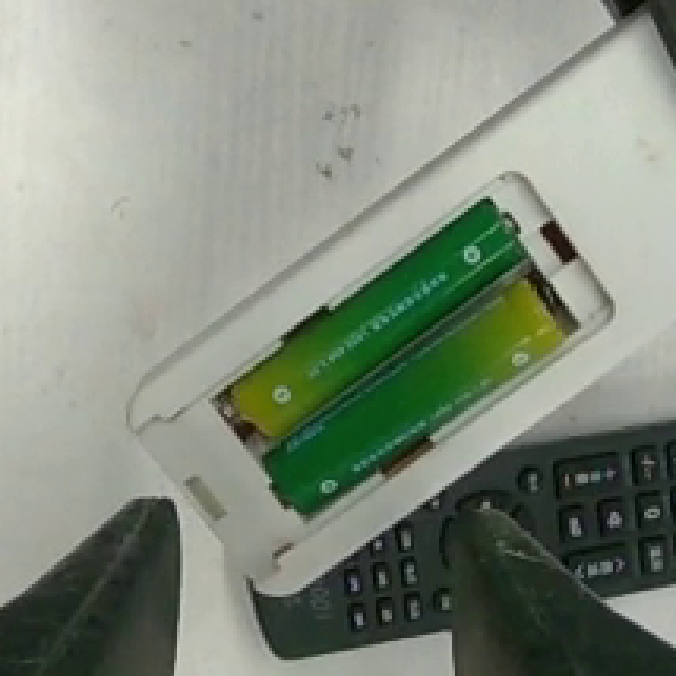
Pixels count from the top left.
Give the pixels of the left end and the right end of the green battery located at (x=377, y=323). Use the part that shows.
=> (x=243, y=421) and (x=512, y=224)
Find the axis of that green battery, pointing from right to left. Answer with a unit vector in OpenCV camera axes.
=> (-0.80, 0.59, 0.09)
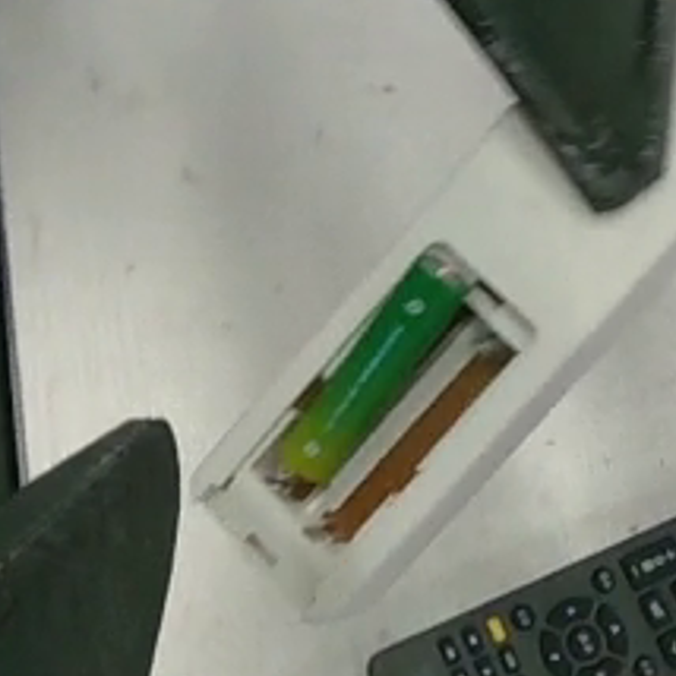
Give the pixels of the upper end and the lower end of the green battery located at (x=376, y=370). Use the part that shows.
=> (x=454, y=261) and (x=297, y=481)
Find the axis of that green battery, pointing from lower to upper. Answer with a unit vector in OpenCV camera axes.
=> (0.56, -0.80, -0.23)
